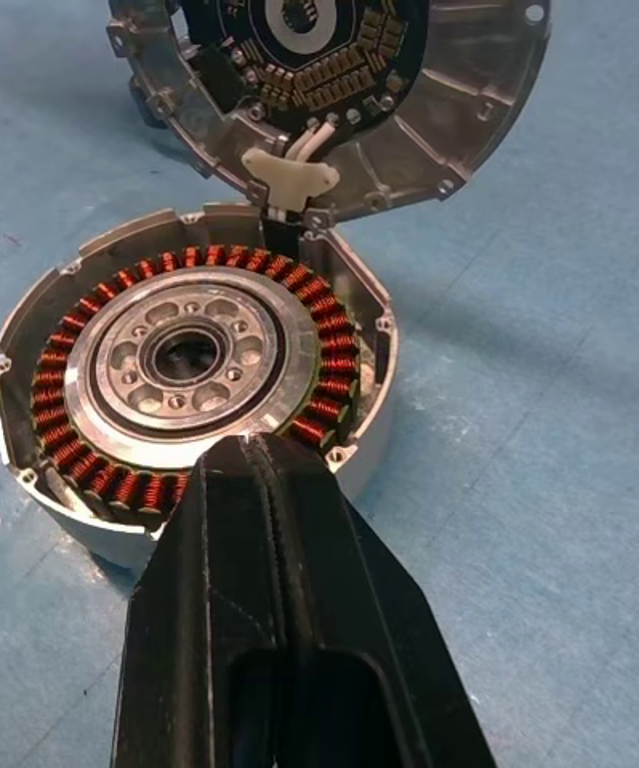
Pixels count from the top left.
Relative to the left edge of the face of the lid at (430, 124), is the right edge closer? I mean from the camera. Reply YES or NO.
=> YES
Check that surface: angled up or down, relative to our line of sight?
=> Down.
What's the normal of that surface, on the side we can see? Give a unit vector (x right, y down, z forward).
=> x=-0.48, y=0.59, z=-0.65
